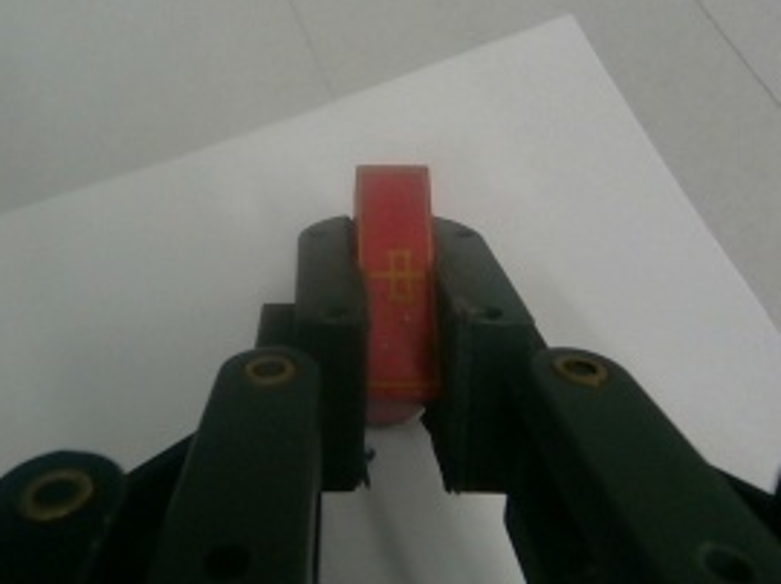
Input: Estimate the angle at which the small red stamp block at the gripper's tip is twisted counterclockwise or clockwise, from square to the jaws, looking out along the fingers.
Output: 0°
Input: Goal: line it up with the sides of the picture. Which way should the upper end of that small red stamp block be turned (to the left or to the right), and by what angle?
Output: turn it right by 2°
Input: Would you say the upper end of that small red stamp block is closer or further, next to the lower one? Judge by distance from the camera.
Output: further
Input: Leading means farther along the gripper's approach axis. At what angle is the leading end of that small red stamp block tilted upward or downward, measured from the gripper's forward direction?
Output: up by 49°
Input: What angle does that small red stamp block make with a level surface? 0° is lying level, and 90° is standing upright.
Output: 0°
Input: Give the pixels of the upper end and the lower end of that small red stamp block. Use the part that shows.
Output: (394, 164) and (405, 423)
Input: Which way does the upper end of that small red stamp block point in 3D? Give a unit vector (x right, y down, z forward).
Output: x=-0.03, y=-0.95, z=0.31
